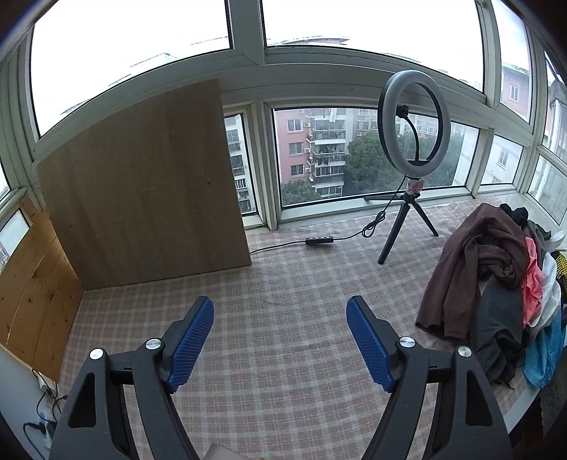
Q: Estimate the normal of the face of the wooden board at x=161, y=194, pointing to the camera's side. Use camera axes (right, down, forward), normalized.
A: x=0.18, y=0.44, z=-0.88
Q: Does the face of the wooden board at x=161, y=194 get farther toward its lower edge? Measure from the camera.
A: yes
